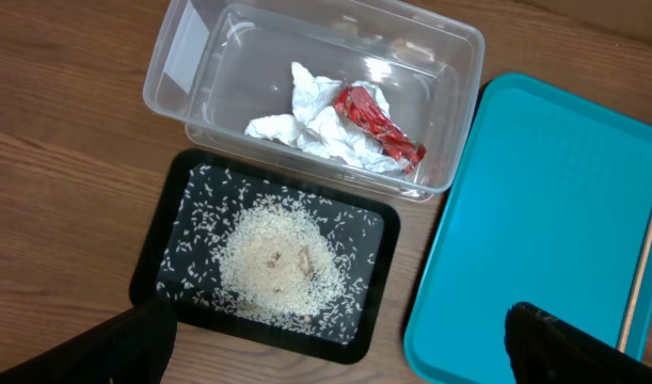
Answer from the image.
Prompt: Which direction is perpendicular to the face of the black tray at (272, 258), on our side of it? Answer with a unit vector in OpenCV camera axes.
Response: (0.05, -0.09, -0.99)

